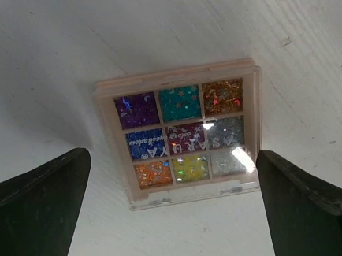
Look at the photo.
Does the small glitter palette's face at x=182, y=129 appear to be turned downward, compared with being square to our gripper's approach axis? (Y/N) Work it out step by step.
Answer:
Normal (right, down, forward): x=0.04, y=0.57, z=-0.82
Fingers: x=0.03, y=-0.79, z=0.62
Result: N
